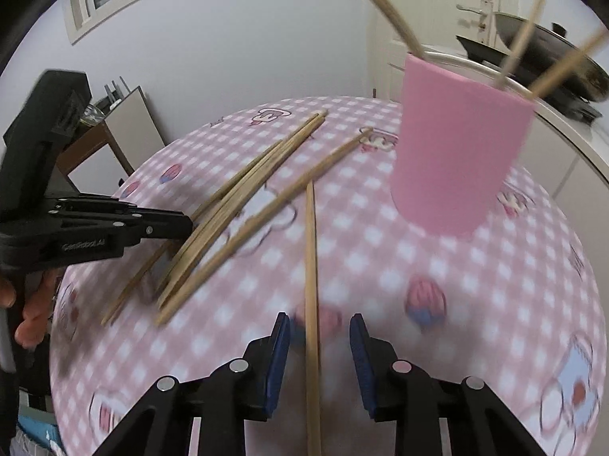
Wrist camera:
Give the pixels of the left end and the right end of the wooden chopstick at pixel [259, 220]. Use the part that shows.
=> [157, 323] and [372, 129]
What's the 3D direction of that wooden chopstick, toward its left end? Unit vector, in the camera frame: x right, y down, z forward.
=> [-0.65, 0.63, -0.42]
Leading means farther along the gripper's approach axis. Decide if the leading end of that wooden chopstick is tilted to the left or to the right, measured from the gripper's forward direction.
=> Right.
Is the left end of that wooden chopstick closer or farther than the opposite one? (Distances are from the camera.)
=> Closer.
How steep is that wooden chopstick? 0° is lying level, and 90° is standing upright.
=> 0°.
